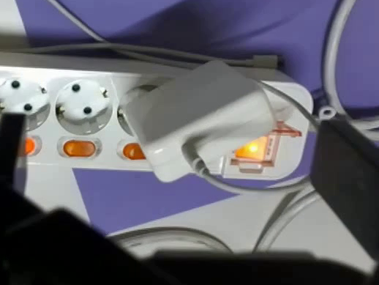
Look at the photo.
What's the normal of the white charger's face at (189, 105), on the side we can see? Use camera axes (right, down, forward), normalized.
(-0.37, -0.78, -0.50)
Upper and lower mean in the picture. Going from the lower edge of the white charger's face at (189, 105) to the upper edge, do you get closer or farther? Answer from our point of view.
Farther.
